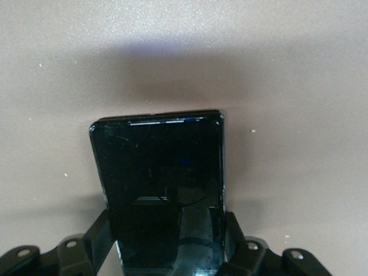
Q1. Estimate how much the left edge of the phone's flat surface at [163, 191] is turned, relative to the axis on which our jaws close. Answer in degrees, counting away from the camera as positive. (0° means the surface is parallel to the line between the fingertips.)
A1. 2

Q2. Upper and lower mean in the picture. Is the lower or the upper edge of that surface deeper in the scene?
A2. Lower.

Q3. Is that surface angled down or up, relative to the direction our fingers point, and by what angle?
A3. Down by 11°.

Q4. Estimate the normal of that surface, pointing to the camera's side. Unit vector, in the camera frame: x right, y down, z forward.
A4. (-0.04, 0.30, -0.95)

